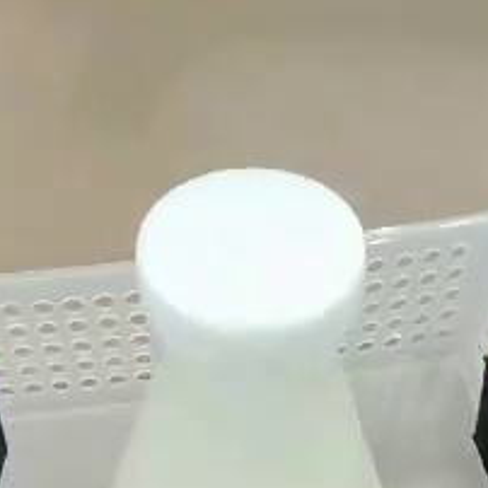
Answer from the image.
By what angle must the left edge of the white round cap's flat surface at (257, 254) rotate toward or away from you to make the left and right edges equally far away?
Turn it away from me by 2 deg.
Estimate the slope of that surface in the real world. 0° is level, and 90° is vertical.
1 deg.
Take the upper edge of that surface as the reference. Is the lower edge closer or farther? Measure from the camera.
Closer.
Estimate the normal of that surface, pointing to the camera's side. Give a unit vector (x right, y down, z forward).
x=0.02, y=-0.70, z=-0.71
